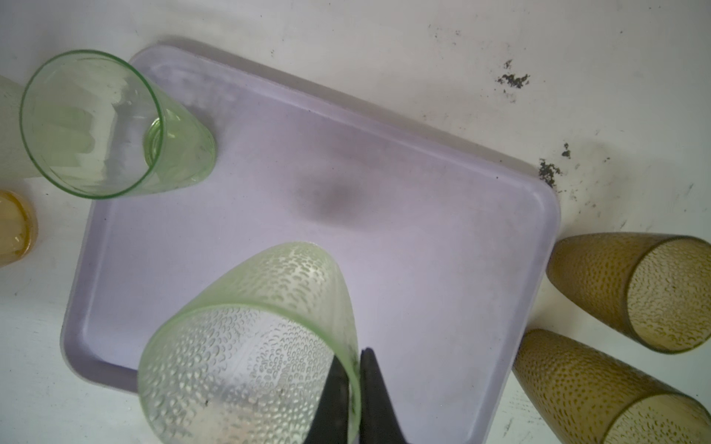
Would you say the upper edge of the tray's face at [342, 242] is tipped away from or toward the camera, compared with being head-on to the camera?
toward

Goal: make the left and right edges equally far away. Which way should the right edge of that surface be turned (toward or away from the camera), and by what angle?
0°

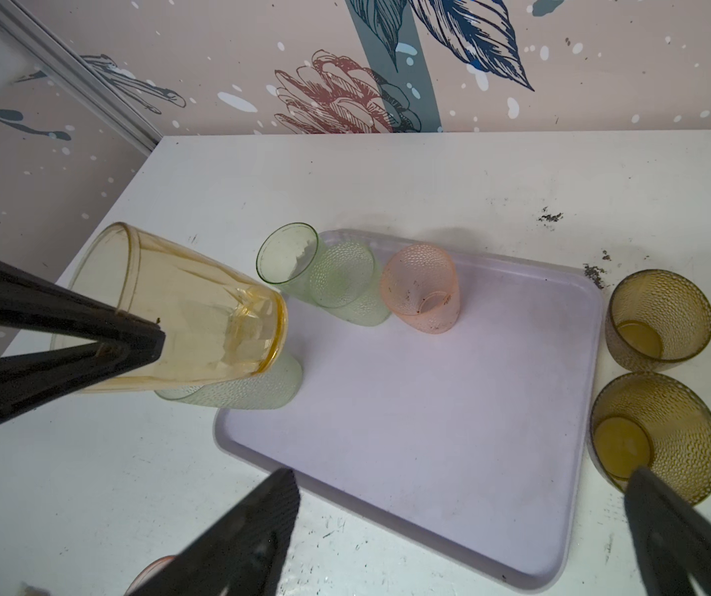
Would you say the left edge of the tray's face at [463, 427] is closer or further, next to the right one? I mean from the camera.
further

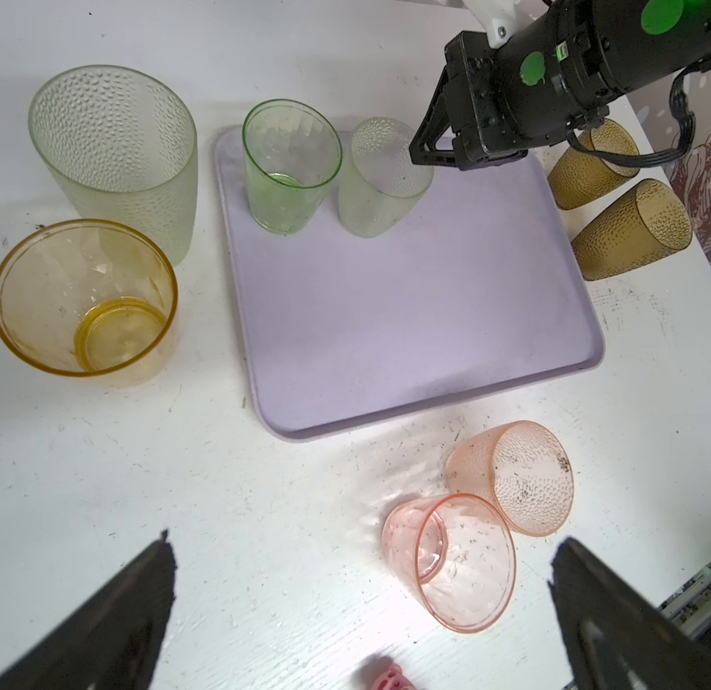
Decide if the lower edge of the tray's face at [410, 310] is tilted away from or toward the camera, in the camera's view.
toward

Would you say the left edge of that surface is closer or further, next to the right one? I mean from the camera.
closer

